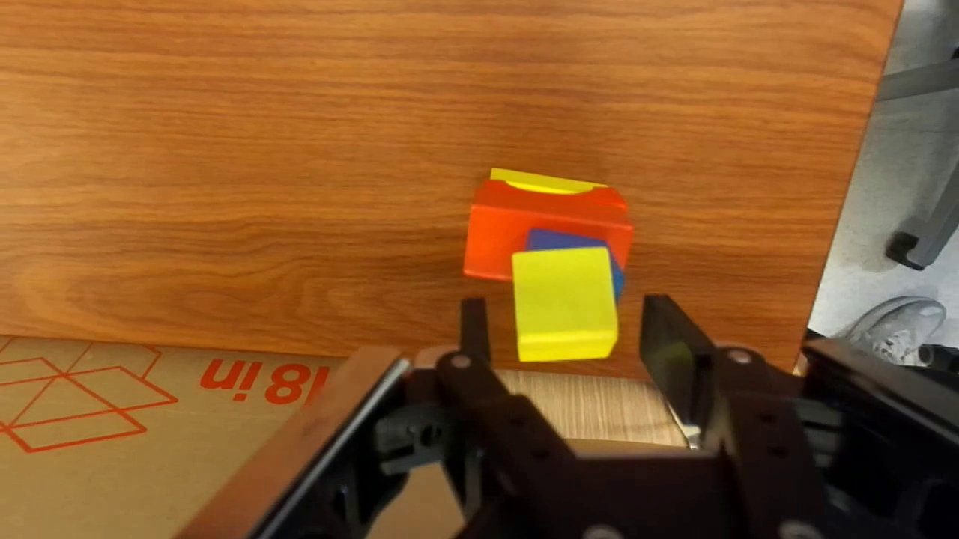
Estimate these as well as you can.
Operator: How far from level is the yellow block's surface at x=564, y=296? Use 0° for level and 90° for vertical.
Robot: 47°
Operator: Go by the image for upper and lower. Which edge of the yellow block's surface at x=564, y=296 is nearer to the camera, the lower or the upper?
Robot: Lower
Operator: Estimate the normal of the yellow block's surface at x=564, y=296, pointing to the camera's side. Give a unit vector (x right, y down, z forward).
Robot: x=-0.09, y=-0.42, z=-0.90
